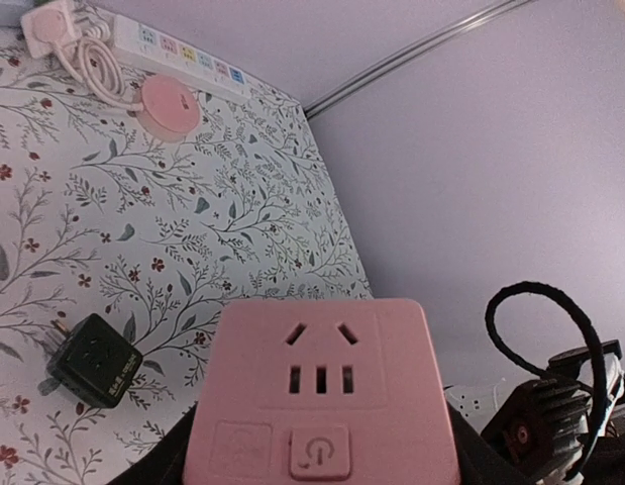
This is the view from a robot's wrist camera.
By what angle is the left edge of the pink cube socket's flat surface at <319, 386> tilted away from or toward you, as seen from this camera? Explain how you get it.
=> Normal (right, down, forward): [0.01, -0.80, -0.60]
Result: toward by 1 degree
